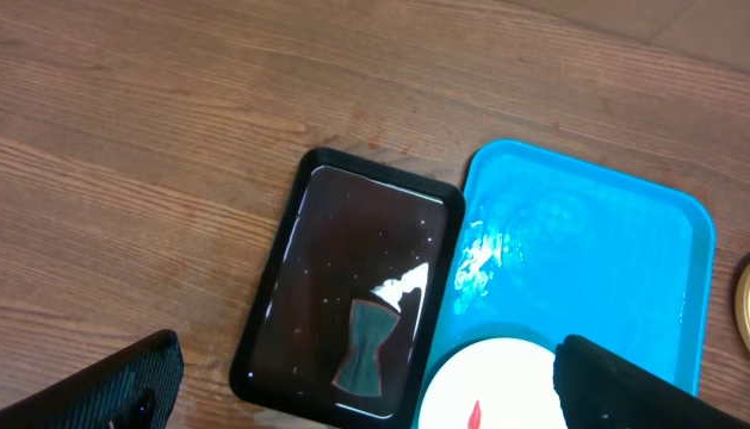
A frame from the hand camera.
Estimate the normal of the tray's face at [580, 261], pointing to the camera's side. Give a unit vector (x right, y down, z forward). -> (0.06, -0.20, -0.98)
